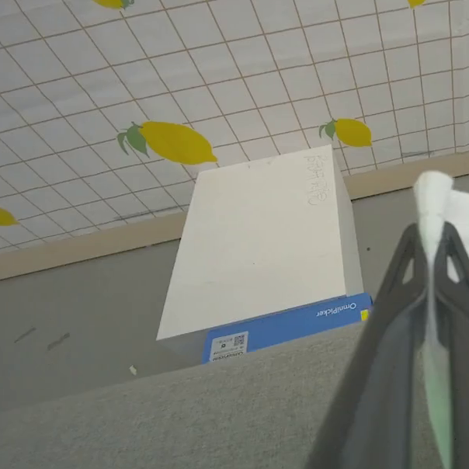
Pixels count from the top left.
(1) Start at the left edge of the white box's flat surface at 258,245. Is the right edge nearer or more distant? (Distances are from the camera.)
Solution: nearer
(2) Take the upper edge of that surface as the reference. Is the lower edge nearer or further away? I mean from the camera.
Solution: nearer
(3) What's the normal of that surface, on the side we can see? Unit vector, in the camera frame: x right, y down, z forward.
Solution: [-0.44, -0.59, -0.68]
